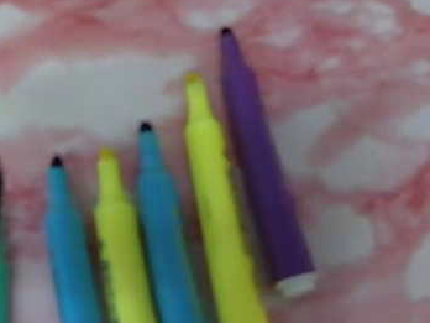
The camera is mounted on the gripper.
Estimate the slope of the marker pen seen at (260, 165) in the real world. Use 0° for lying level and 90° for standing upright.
2 deg

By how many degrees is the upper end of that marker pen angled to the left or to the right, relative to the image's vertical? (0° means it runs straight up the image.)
16 deg left

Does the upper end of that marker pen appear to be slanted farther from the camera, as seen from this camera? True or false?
true

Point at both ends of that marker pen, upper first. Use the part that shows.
(223, 29) and (297, 295)

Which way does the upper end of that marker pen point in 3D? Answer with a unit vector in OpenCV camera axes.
x=-0.19, y=-0.90, z=0.40

